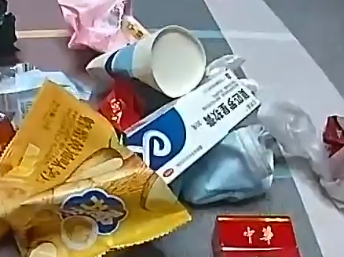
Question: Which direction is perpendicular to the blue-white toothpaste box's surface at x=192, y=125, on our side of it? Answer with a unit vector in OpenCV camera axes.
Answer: (0.39, -0.56, -0.73)

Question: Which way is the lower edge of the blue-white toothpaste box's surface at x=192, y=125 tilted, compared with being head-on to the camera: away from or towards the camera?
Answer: towards

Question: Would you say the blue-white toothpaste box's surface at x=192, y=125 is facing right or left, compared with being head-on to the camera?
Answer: right

